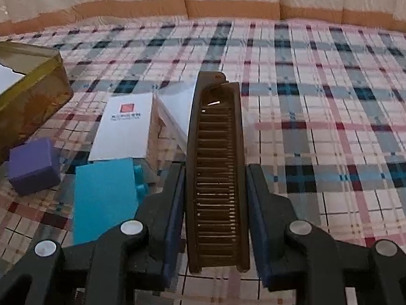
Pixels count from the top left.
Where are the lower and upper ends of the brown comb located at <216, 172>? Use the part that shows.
<217, 272> and <214, 71>
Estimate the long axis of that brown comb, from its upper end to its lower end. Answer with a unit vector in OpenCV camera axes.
(-0.01, 0.89, -0.45)
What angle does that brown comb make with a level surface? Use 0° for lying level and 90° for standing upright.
16 degrees
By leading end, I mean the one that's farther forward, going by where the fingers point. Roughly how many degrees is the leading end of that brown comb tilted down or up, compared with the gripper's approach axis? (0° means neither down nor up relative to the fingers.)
up by 37 degrees
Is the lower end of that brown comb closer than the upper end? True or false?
true
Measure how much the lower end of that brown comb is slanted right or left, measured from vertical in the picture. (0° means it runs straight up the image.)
right by 1 degree
